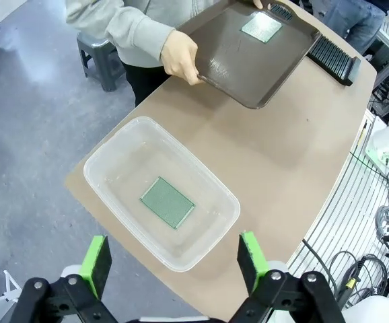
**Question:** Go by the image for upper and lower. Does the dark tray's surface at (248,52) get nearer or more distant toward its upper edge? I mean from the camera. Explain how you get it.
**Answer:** Normal (right, down, forward): [-0.01, -0.33, -0.94]
Result: more distant

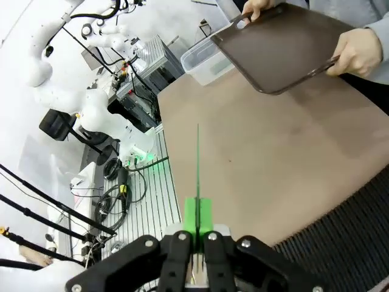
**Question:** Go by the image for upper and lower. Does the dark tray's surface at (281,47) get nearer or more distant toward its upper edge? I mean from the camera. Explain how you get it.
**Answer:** Normal (right, down, forward): [-0.52, -0.56, -0.64]
Result: more distant

